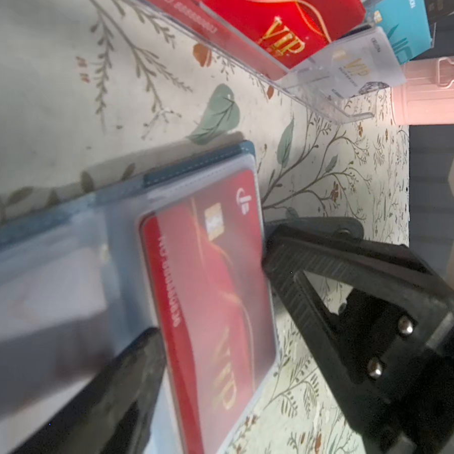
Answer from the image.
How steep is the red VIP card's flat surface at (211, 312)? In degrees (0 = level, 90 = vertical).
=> 2 degrees
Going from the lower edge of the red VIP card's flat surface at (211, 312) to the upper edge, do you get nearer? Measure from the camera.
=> Yes
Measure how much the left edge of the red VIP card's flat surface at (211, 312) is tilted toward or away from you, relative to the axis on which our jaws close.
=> Toward by 64 degrees
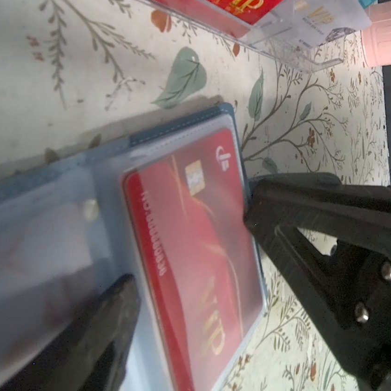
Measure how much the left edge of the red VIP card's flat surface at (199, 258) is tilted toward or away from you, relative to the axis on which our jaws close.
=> Toward by 59 degrees
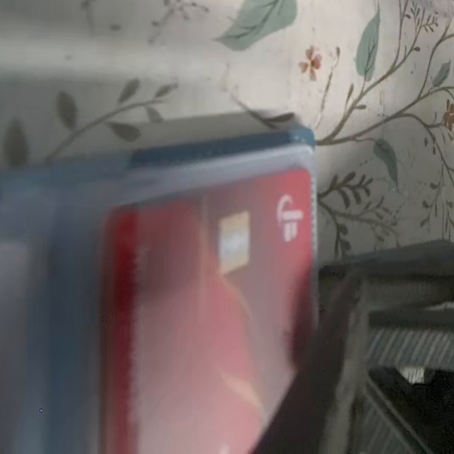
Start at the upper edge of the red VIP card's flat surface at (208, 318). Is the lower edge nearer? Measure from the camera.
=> No
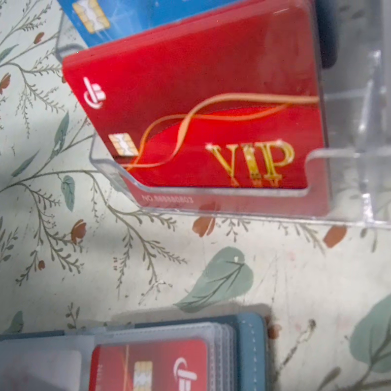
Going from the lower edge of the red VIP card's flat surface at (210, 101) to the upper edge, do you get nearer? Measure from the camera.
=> Yes
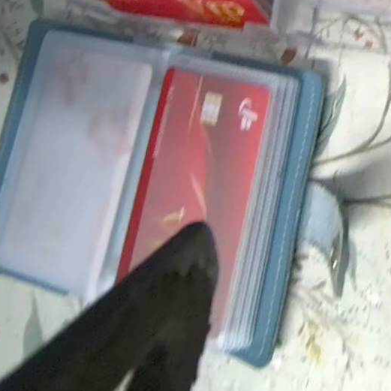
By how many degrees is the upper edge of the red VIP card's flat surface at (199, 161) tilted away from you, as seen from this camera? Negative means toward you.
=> -5
